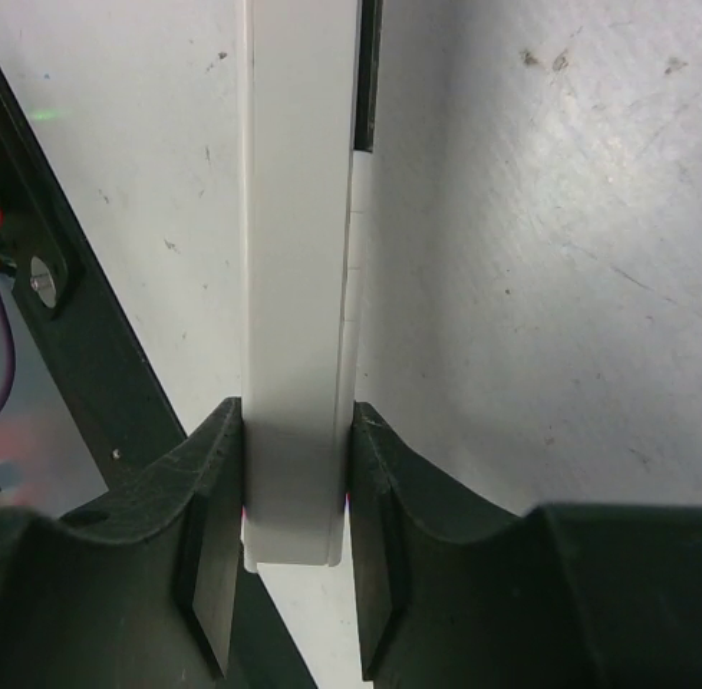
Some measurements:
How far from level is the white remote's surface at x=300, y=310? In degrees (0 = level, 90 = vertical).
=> 43°
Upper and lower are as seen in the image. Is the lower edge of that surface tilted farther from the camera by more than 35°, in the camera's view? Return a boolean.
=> false
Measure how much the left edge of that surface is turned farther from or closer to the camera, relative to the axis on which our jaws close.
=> farther by 2°
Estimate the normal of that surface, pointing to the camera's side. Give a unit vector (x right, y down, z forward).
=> (0.04, 0.38, -0.93)
